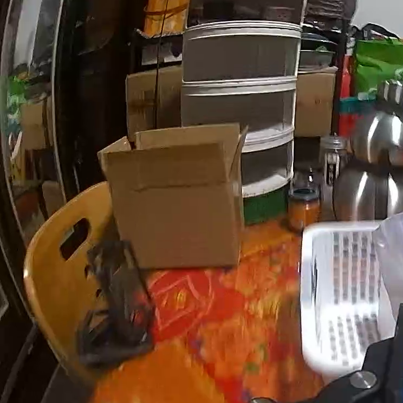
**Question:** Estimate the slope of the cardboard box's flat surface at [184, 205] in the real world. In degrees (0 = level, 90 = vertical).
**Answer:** 88°

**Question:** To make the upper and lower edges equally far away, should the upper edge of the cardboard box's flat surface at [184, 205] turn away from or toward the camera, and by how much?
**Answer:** Turn it away from the camera by 27°

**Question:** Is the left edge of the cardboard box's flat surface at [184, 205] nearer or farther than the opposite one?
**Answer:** Farther

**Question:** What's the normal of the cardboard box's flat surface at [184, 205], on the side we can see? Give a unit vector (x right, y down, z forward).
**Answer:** x=-0.22, y=0.43, z=-0.88

